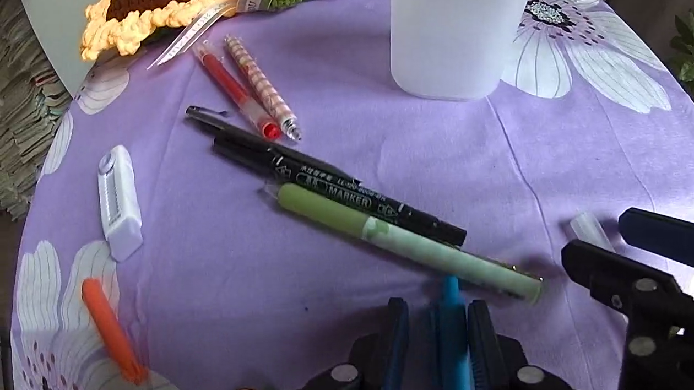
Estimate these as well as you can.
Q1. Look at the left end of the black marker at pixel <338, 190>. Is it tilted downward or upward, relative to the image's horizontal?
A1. Up.

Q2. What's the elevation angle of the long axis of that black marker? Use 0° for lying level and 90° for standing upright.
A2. 2°.

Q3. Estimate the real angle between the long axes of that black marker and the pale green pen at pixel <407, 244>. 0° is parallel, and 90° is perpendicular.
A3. 3°.

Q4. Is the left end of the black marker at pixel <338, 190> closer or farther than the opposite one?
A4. Farther.

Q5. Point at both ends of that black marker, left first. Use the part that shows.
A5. <215, 139> and <464, 240>

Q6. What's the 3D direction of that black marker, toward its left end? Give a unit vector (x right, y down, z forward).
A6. x=-0.86, y=-0.35, z=0.37

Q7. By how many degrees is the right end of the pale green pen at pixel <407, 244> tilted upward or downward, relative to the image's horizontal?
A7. Down by 20°.

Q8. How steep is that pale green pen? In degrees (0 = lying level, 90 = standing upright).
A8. 0°.

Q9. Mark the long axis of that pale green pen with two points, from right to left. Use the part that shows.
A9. <541, 292> and <275, 192>

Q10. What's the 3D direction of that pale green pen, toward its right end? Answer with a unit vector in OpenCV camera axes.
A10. x=0.89, y=0.33, z=-0.33

